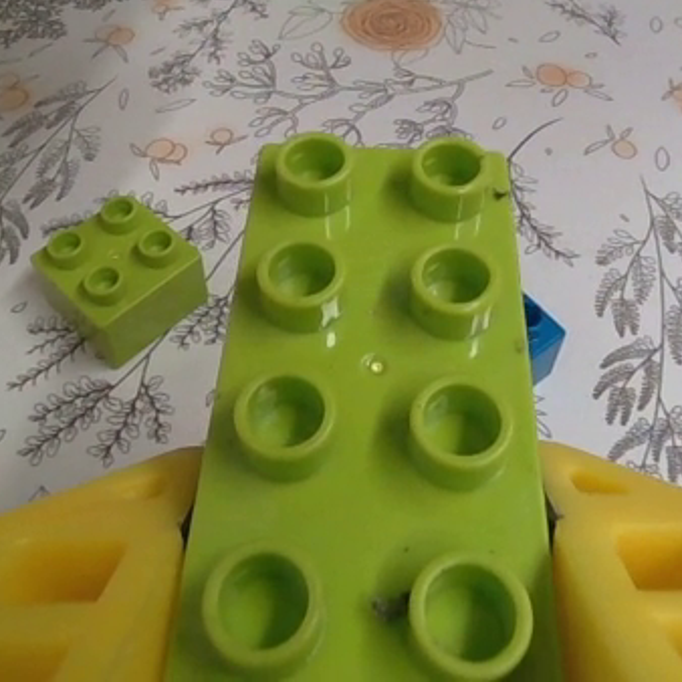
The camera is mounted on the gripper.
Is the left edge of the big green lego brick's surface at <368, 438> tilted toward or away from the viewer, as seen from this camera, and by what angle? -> 0 deg.
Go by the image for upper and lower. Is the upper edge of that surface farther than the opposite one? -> Yes.
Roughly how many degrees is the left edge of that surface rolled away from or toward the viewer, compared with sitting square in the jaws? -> 0 deg.
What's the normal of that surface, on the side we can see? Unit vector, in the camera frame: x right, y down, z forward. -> x=-0.02, y=-0.54, z=-0.84
